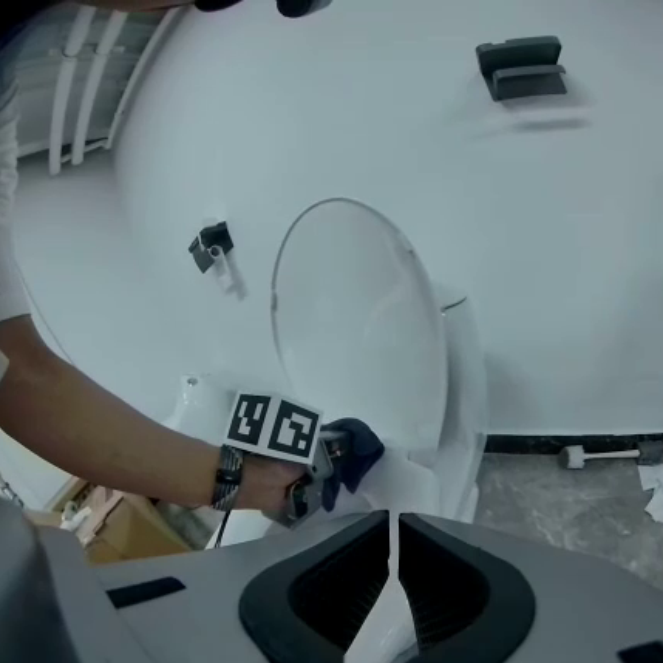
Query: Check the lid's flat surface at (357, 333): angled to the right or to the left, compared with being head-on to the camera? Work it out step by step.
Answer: Normal (right, down, forward): (-0.64, 0.15, -0.75)
Result: to the left
